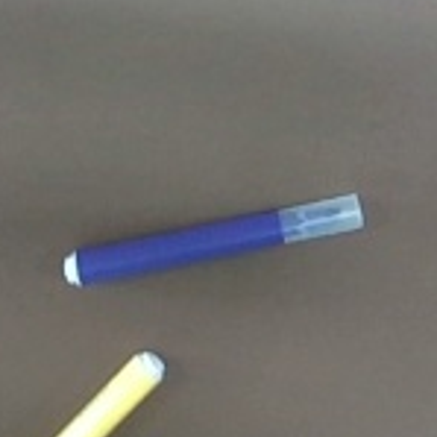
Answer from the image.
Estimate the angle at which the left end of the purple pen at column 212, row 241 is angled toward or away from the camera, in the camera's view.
3° away
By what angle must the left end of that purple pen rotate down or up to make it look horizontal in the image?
turn it 12° up
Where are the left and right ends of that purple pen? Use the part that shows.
column 63, row 272 and column 361, row 210
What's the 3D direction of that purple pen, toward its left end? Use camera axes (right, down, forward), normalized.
x=-0.98, y=0.21, z=0.03
